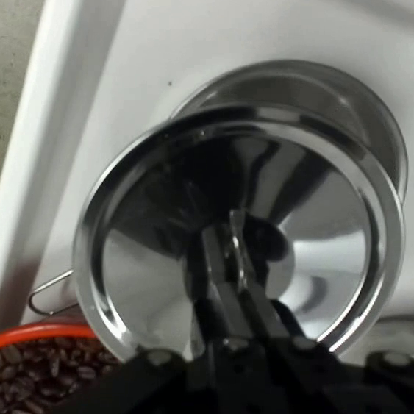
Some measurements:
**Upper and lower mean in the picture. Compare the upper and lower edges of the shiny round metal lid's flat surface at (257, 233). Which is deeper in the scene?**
lower

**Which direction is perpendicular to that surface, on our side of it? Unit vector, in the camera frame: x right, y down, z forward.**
[0.00, 0.27, -0.96]

